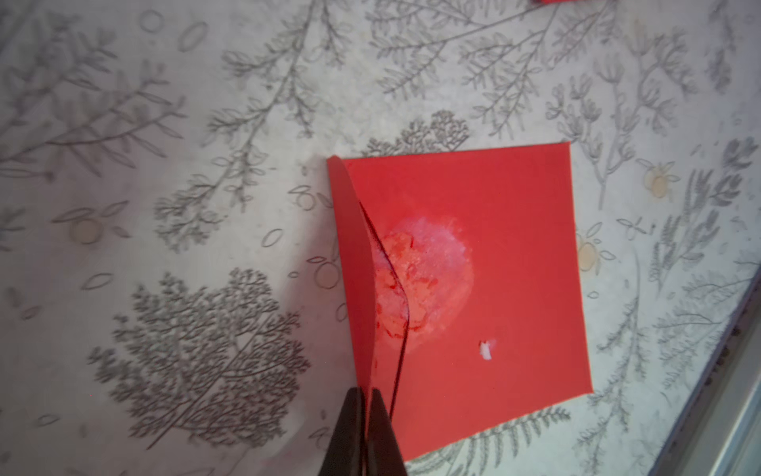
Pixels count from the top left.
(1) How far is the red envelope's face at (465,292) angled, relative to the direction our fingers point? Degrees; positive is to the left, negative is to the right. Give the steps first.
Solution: Normal (right, down, forward): [0.29, 0.00, -0.96]
Fingers: [-0.03, -0.42, 0.91]
Result: -16
